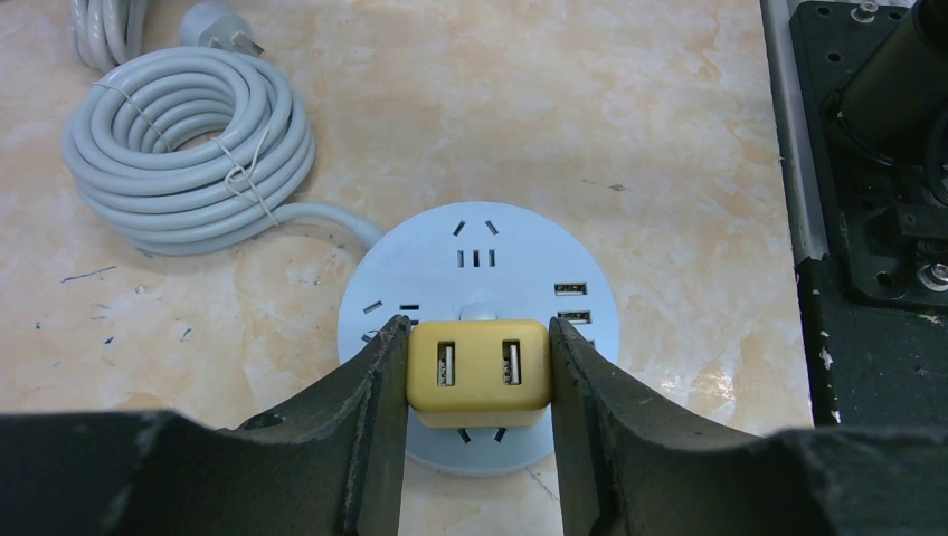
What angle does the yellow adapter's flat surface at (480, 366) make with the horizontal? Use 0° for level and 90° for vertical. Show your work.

Normal (right, down, forward): x=-0.01, y=-0.41, z=-0.91
Up: x=-0.02, y=-0.43, z=-0.90
Result: 2 degrees.

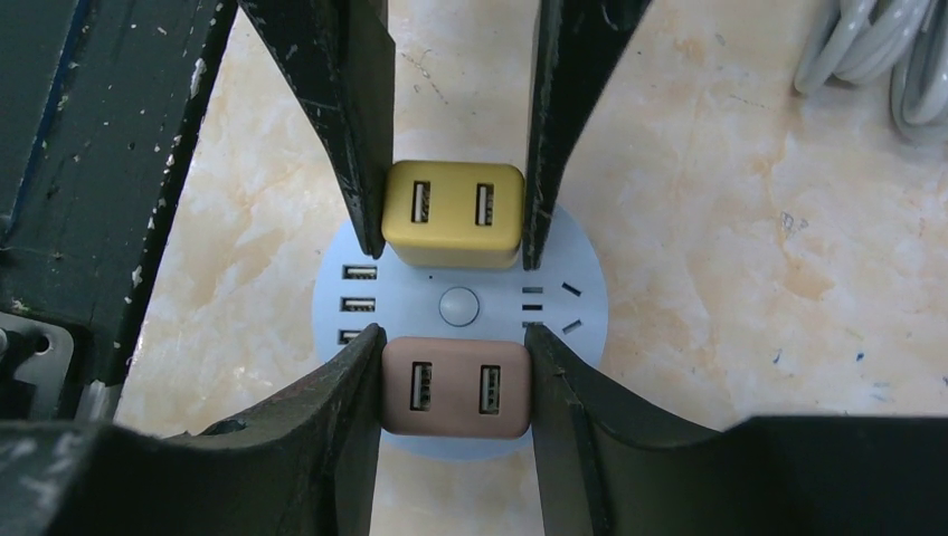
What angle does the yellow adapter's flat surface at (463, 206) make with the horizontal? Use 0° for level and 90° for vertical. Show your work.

Normal (right, down, forward): x=-0.02, y=-0.13, z=-0.99
Up: x=-0.04, y=-0.08, z=-1.00
Result: 3 degrees.

